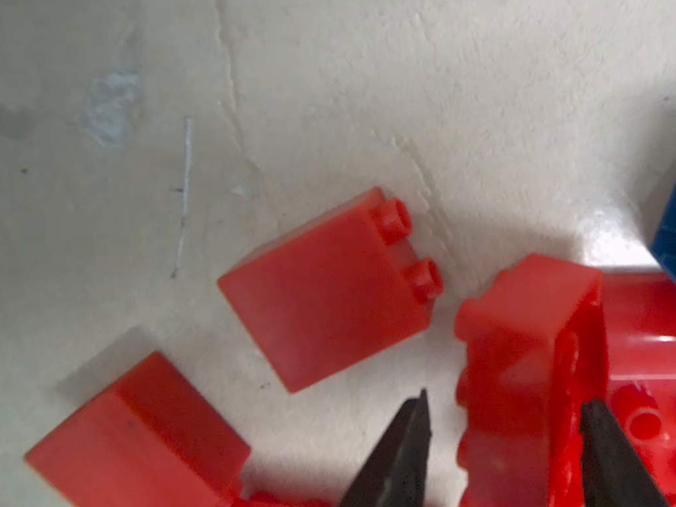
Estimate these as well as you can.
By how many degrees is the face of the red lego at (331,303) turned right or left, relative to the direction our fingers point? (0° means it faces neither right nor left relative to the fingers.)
2 degrees right

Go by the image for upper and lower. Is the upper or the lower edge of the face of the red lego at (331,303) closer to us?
the upper edge

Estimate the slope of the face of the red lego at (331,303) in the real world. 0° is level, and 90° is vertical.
1 degree

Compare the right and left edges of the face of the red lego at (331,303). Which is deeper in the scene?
the left edge

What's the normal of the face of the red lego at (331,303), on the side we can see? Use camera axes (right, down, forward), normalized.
(-0.30, 0.39, -0.87)

